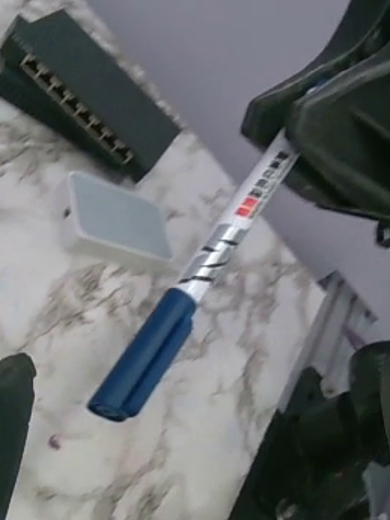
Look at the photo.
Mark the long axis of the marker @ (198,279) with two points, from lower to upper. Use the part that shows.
(106,421) and (289,138)
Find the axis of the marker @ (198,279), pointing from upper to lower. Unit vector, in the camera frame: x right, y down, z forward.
(-0.50, 0.75, -0.43)
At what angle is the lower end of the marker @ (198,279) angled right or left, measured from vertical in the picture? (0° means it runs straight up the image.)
left by 33°
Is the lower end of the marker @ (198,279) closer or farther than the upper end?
closer
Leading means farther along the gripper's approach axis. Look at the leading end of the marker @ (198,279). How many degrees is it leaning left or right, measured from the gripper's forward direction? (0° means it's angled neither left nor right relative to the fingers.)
right by 29°
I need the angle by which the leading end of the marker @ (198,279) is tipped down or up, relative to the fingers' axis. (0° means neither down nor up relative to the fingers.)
up by 12°
